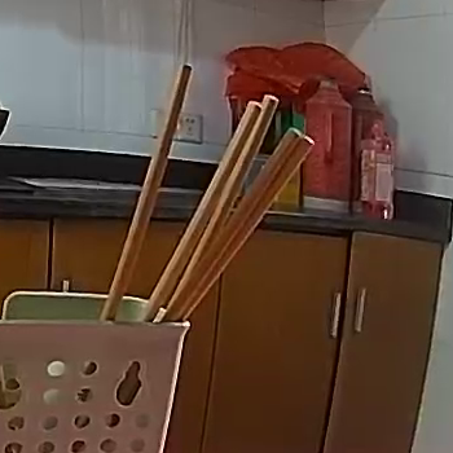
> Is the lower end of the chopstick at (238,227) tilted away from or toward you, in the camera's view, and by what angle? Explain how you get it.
Ends: lower (171,320); upper (303,134)
Axis, upper to lower (right, down, forward): (-0.59, 0.79, 0.19)
Result: 11° away.
